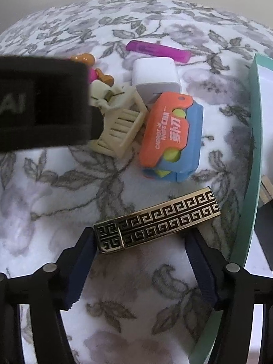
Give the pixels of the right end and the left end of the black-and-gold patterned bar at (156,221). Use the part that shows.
(215,197) and (96,242)
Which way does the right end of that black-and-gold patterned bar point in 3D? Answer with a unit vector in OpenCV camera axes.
[0.94, -0.32, 0.11]
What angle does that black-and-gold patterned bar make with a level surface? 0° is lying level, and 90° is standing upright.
6 degrees
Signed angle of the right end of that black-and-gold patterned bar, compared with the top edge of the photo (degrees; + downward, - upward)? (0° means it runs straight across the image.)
-20
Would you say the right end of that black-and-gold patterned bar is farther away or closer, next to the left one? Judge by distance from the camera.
farther away
